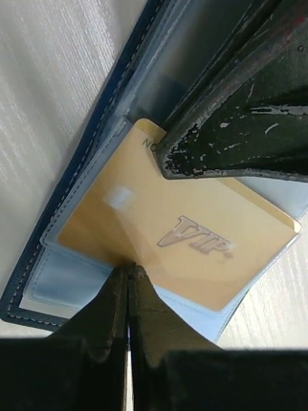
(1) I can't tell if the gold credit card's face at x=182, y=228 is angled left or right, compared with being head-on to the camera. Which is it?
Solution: Right.
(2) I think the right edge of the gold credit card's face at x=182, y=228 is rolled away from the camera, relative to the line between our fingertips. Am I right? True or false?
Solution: True.
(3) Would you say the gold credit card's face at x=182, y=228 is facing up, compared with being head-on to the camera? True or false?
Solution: False.
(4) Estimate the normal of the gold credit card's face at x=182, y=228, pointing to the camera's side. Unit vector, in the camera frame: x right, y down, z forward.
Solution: x=0.29, y=0.44, z=-0.85
